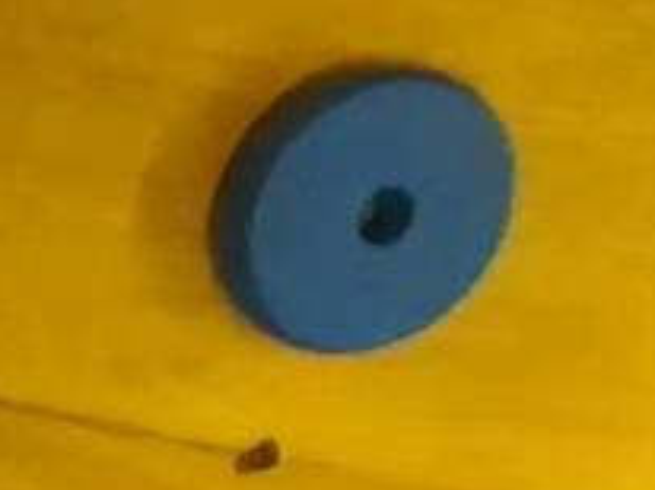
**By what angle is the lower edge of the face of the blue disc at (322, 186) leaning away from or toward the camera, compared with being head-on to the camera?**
8° away from the camera

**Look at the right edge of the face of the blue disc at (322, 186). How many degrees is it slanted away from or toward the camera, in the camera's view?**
29° away from the camera

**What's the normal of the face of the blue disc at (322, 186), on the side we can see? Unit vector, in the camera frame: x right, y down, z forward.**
[0.49, 0.14, -0.86]

